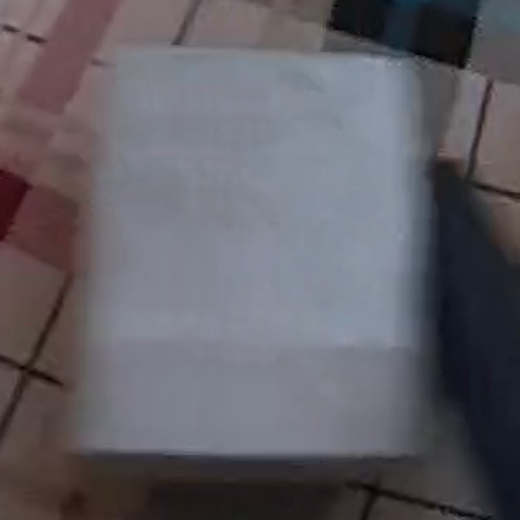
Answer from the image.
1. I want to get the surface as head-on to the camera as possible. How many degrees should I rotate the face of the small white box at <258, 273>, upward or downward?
turn it down by 18°
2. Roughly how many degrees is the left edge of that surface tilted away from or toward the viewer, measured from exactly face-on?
toward by 4°
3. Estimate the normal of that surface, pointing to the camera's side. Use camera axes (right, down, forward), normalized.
(0.07, -0.32, -0.95)
